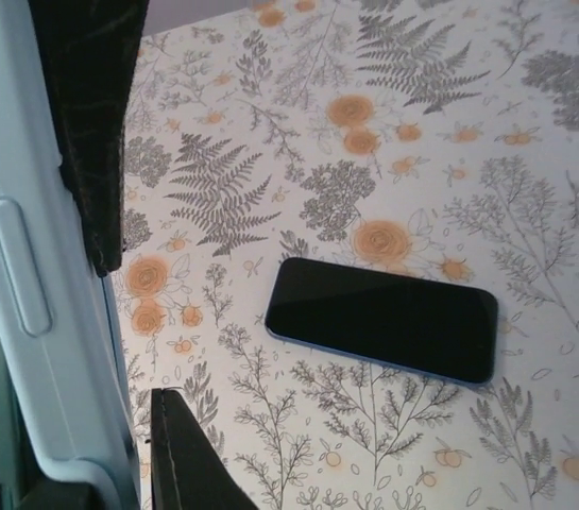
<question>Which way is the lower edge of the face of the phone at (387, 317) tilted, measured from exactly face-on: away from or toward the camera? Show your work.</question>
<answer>Normal (right, down, forward): [-0.04, -0.50, -0.86]
Result: Toward</answer>
